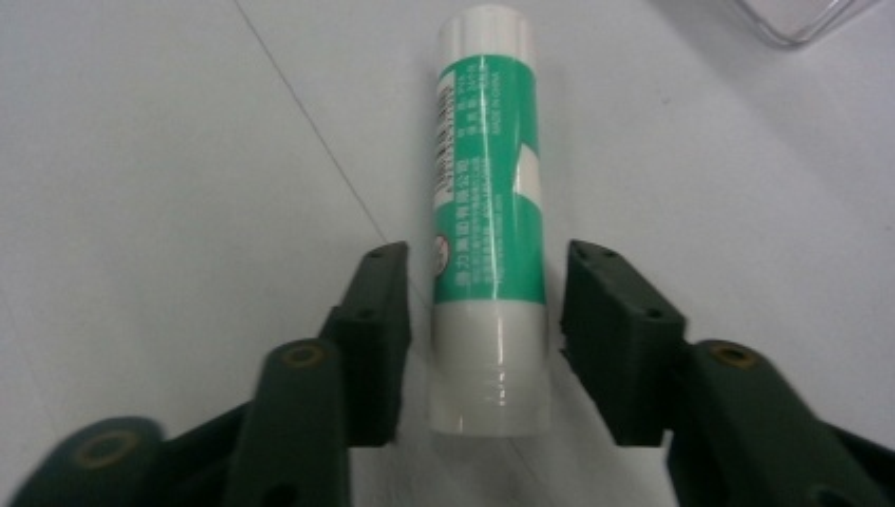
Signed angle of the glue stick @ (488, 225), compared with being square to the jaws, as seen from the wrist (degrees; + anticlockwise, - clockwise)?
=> 0
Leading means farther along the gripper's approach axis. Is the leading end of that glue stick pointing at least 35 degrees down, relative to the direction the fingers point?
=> No
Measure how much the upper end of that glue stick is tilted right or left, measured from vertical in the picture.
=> Left by 1 degree
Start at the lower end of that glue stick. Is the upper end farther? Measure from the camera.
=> Yes
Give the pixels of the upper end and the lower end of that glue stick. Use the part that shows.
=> (484, 5) and (492, 436)
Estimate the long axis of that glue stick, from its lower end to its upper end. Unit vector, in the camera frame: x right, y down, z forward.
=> (0.01, -0.97, 0.23)
